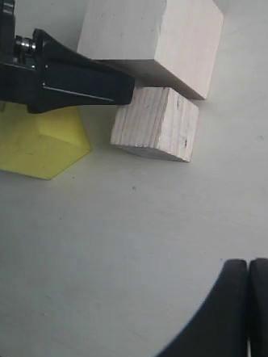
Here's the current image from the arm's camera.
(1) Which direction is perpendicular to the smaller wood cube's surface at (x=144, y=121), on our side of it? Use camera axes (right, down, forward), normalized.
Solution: (-0.62, -0.16, -0.77)
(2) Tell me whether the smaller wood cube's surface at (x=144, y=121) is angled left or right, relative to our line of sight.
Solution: left
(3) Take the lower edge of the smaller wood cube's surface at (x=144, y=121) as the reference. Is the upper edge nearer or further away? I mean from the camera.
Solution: further away
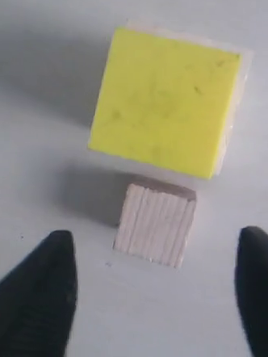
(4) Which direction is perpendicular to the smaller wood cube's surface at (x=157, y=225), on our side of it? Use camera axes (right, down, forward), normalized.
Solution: (-0.16, 0.13, -0.98)
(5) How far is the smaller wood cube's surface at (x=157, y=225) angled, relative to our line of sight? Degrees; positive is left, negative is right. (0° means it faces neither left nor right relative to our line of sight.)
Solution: 6
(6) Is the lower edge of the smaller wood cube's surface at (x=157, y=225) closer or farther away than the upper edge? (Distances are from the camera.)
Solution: farther away
